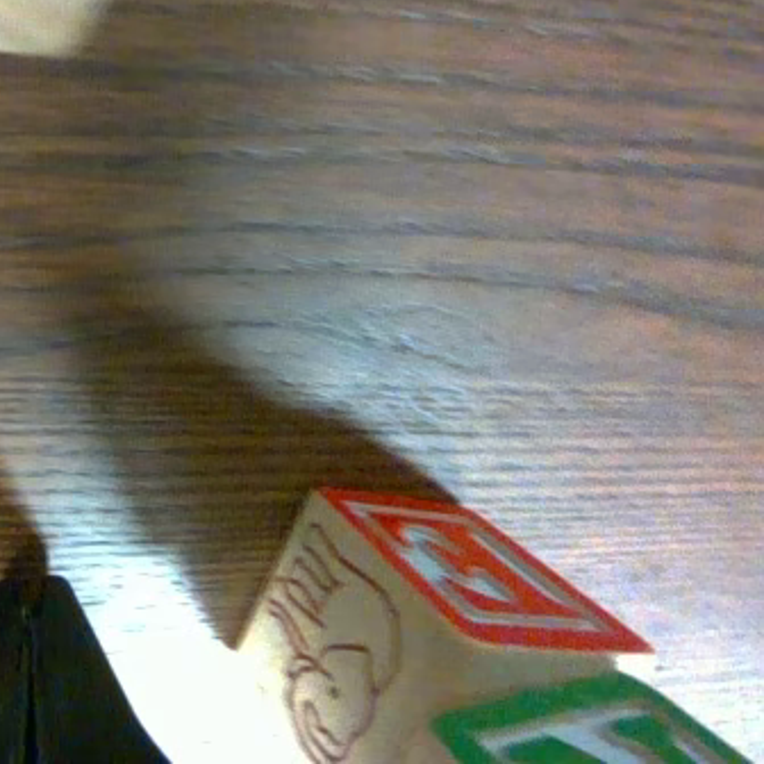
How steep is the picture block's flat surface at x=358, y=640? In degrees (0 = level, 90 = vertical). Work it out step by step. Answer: Normal (right, down, forward): [-0.69, -0.20, -0.69]
Up: [0.58, 0.41, -0.71]
Result: 90 degrees
